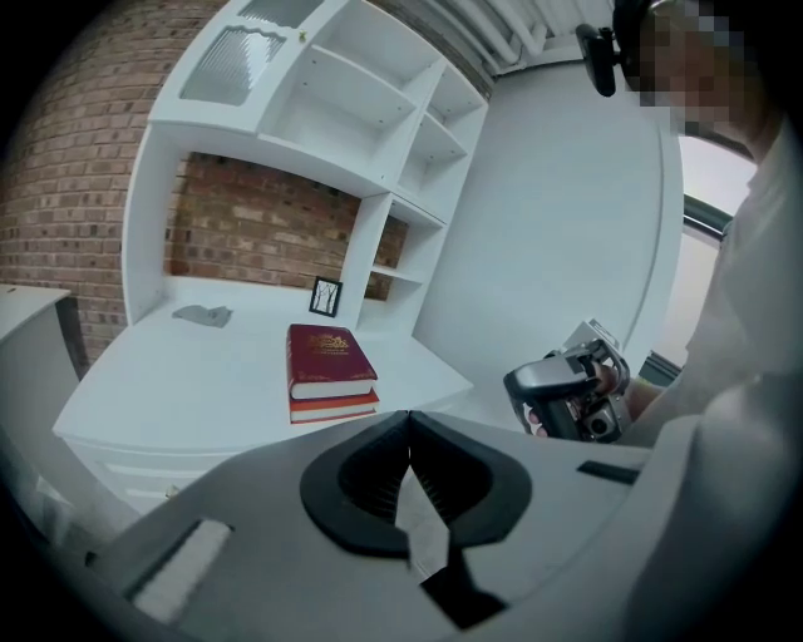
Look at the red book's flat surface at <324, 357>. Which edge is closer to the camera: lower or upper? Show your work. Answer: Normal (right, down, forward): [0.29, -0.91, -0.31]
Result: the lower edge
